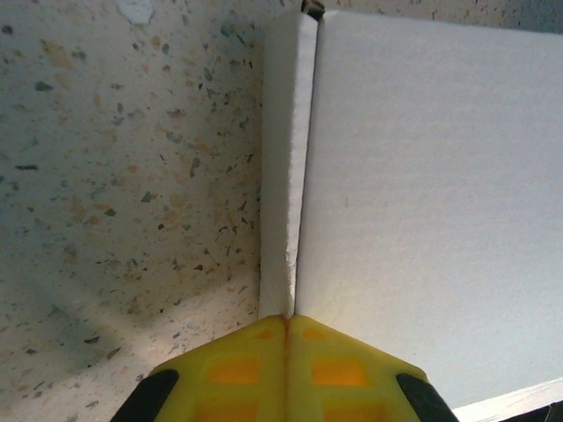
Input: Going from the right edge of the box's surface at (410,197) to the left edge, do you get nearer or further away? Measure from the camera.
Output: nearer
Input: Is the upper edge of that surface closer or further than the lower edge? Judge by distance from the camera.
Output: closer
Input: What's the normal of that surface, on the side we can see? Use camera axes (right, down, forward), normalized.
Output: (0.45, 0.35, -0.82)
